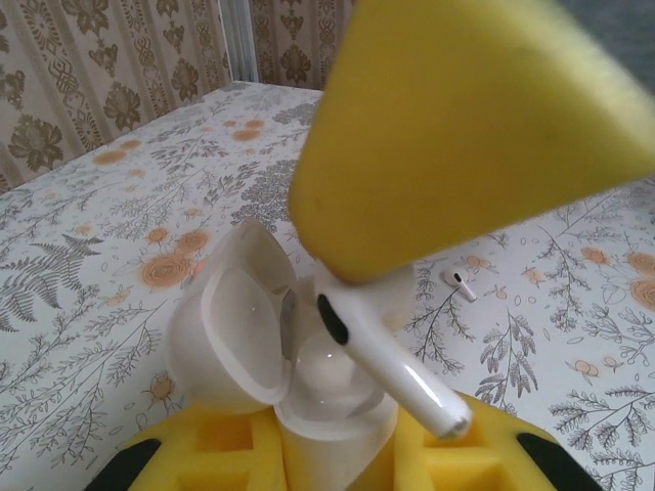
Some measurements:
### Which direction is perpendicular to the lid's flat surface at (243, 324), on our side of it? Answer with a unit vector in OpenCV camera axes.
(0.81, -0.56, -0.18)

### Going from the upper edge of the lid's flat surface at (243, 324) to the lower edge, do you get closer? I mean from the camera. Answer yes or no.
Yes

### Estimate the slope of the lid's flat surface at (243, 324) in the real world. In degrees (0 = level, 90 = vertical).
59°

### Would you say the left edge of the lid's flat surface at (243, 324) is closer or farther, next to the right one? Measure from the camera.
Closer

